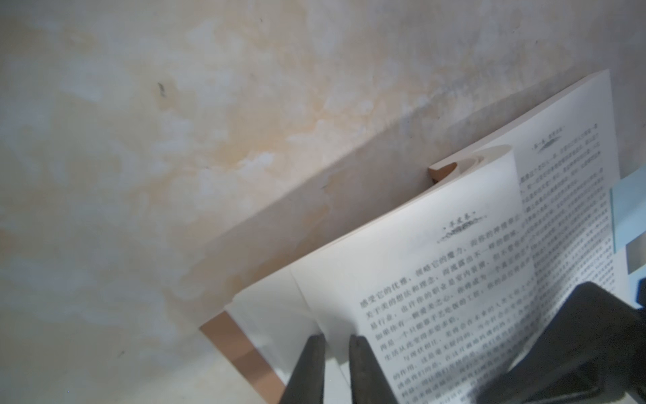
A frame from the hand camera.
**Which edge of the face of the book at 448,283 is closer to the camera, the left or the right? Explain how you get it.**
Normal (right, down, forward): [0.18, 0.11, -0.98]
Result: the left edge

